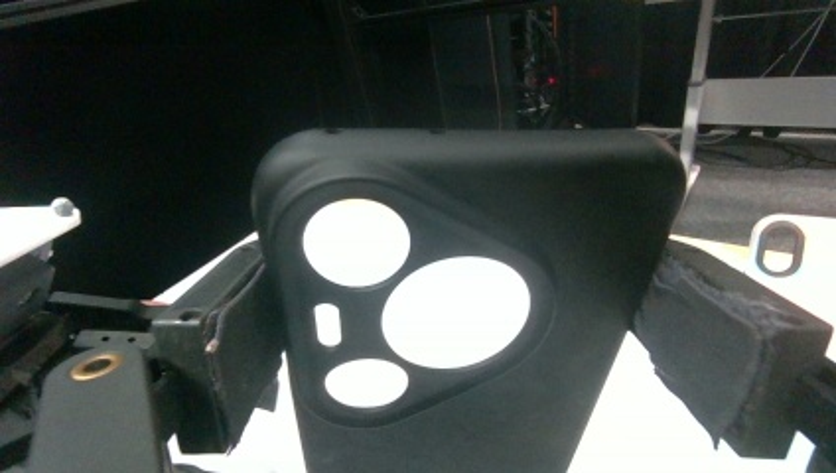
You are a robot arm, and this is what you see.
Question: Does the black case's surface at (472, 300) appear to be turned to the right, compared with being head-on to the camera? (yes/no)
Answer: Yes

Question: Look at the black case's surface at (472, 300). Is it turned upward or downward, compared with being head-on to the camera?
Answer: Down

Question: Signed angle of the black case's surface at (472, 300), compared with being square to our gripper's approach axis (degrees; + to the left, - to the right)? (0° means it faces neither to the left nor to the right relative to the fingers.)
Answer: -6

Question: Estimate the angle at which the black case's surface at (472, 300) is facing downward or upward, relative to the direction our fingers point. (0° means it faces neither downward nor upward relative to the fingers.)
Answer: 8° down

